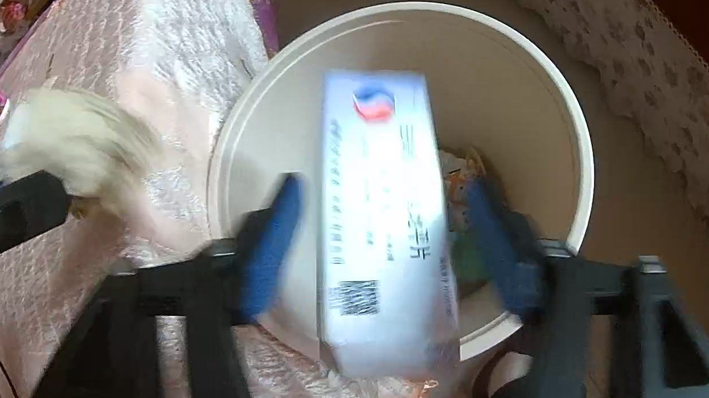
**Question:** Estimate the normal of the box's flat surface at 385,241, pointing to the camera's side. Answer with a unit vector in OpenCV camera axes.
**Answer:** x=-0.06, y=-0.29, z=-0.96

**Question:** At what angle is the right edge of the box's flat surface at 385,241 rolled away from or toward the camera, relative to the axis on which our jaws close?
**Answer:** 0°.

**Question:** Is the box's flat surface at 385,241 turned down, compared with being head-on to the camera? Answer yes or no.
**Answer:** No.

